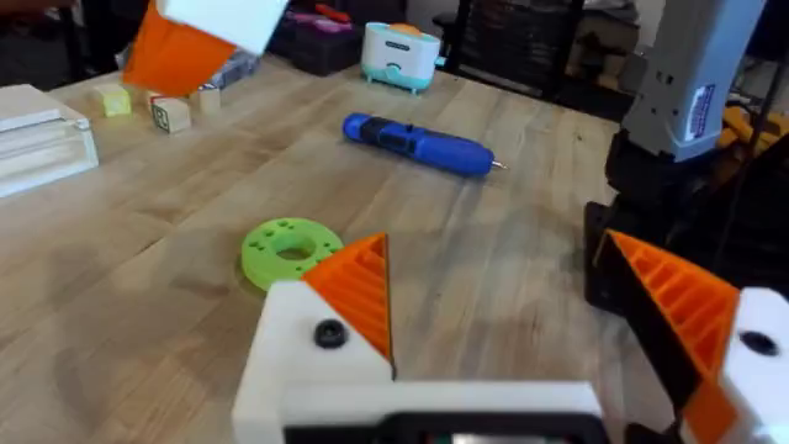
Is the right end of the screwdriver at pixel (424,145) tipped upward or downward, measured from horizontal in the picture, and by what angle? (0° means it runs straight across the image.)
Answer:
17° down
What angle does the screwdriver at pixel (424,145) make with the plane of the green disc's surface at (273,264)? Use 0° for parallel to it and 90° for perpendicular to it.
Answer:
1°
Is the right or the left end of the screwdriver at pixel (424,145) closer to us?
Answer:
right
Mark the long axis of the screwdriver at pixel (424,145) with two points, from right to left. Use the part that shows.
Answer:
(505,169) and (344,122)
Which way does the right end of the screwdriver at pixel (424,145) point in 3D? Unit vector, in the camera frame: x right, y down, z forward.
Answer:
x=0.94, y=0.31, z=-0.17
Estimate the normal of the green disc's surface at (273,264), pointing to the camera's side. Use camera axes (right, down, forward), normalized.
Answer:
x=0.18, y=-0.79, z=-0.58
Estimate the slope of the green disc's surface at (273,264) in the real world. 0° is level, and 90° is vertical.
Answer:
1°
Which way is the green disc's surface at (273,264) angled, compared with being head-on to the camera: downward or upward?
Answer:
up
